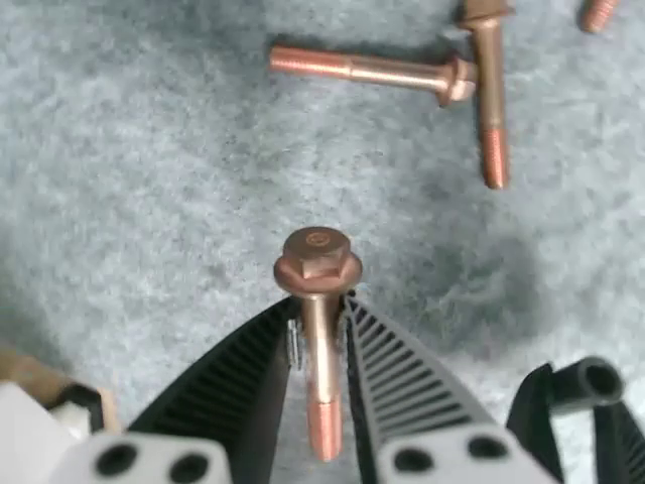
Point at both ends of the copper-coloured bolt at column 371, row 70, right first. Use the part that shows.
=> column 475, row 84 and column 269, row 56
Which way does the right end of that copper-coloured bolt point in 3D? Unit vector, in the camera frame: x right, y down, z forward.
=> [0.99, 0.10, 0.09]
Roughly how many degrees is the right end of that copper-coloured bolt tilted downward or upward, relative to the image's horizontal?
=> 8° down
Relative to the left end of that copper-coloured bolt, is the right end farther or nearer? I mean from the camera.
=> farther
